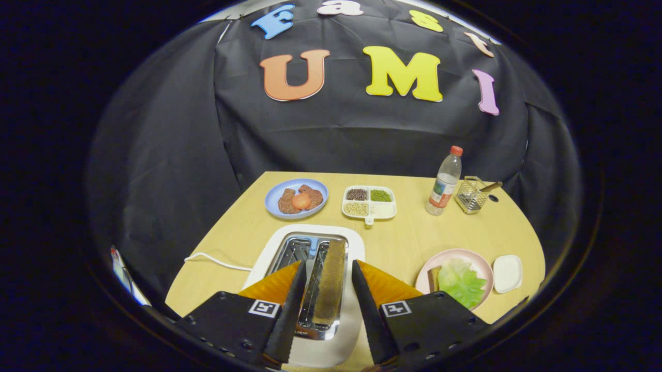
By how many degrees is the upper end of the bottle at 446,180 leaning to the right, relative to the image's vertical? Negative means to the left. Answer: 18
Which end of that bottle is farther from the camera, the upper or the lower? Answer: lower
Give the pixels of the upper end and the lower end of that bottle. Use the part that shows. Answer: 456,146 and 433,214
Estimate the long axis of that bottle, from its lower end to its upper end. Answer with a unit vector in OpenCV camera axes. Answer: x=0.01, y=-0.89, z=-0.46
